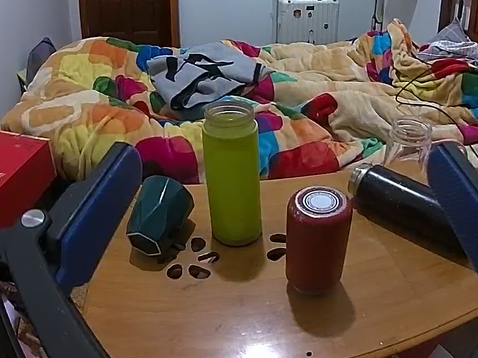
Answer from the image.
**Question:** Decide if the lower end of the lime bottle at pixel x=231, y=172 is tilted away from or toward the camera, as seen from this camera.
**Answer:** away

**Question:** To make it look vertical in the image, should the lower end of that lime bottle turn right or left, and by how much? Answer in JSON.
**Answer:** {"turn": "left", "degrees": 5}

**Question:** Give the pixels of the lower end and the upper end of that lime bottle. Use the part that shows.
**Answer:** x=238, y=246 and x=225, y=98

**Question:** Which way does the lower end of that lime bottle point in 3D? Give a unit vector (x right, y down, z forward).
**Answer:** [0.06, 0.84, 0.54]

